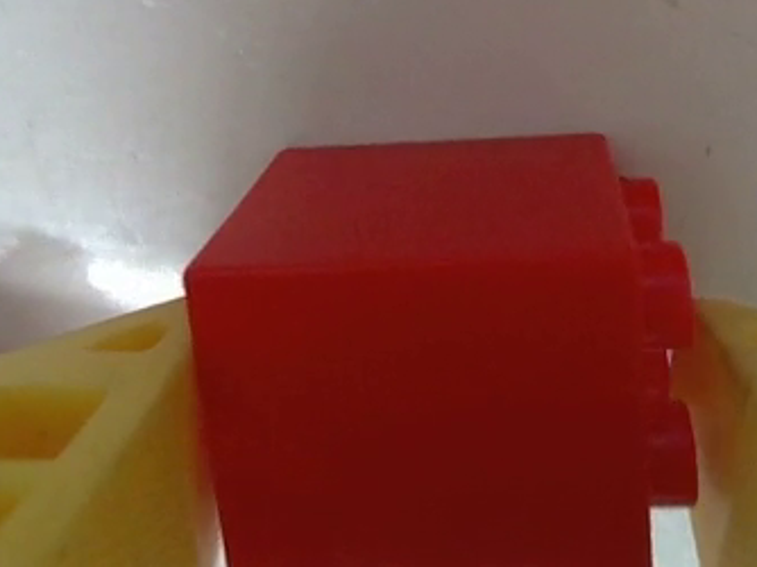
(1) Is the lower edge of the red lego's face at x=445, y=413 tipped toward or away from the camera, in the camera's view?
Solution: away from the camera
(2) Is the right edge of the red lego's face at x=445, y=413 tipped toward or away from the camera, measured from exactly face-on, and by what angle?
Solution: toward the camera by 4 degrees
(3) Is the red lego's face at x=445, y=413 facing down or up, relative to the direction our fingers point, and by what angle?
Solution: up by 18 degrees
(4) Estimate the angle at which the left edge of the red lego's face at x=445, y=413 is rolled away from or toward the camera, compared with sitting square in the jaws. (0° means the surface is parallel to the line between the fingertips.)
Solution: away from the camera by 3 degrees
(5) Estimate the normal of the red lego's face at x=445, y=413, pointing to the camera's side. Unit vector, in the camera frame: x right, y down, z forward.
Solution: (-0.13, 0.43, -0.89)
